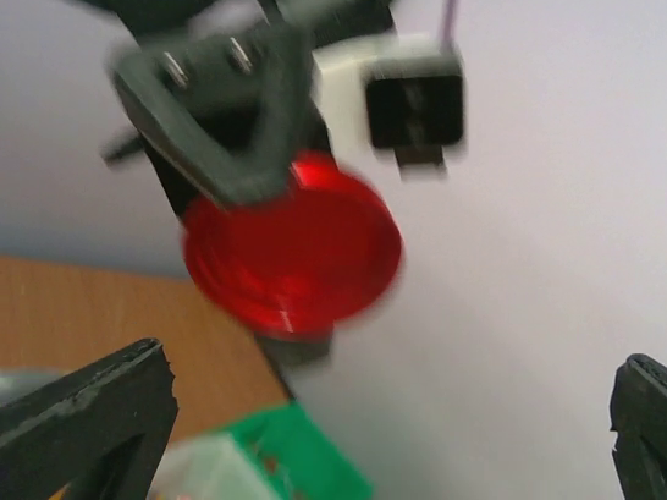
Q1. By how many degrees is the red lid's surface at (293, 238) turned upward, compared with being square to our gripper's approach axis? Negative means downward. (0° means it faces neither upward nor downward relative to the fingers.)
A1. -9

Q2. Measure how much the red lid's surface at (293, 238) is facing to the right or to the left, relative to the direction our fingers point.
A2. 6 degrees to the right

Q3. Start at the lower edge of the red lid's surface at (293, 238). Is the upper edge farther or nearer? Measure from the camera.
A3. Nearer

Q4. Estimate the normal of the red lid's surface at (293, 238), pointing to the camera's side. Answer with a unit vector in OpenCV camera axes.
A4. [-0.01, 0.64, -0.77]

